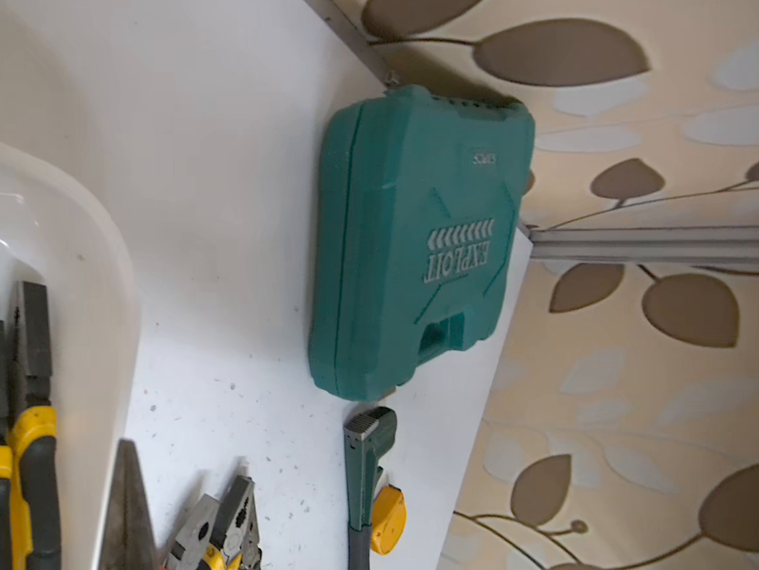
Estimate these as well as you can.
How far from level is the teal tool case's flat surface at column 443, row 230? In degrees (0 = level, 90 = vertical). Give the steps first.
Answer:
Normal (right, down, forward): x=0.89, y=0.13, z=-0.44
Up: x=0.90, y=0.11, z=-0.43
Result: 1°
